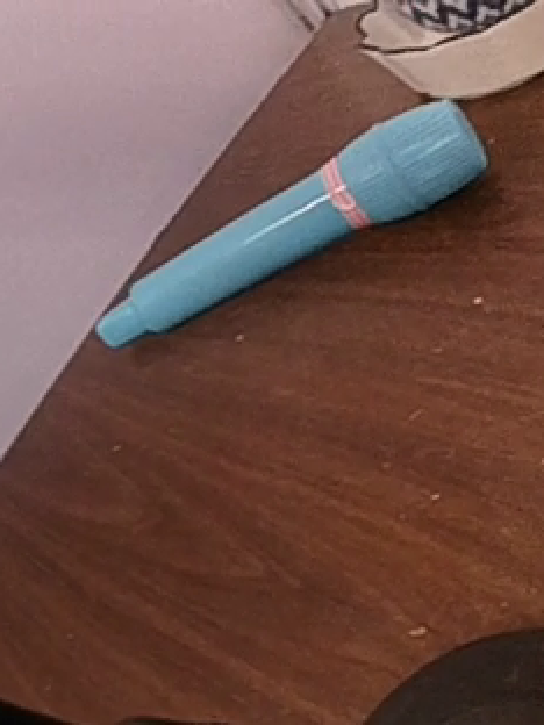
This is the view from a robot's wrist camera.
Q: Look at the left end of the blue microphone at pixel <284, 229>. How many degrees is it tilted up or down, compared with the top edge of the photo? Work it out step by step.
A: Ends: left <101, 338>; right <472, 128>
Result: Down by 29°
